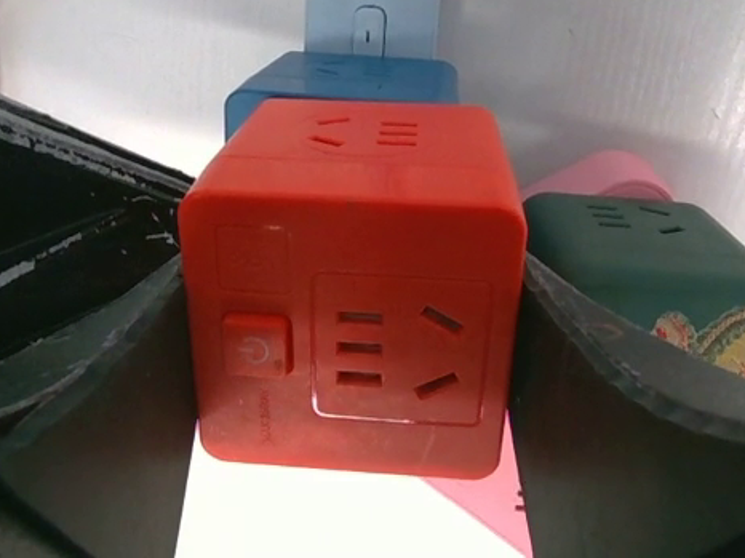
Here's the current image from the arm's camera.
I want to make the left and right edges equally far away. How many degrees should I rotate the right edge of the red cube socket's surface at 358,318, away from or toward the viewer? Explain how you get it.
Normal (right, down, forward): x=-0.06, y=0.46, z=-0.88
Result: turn it away from the viewer by 5°
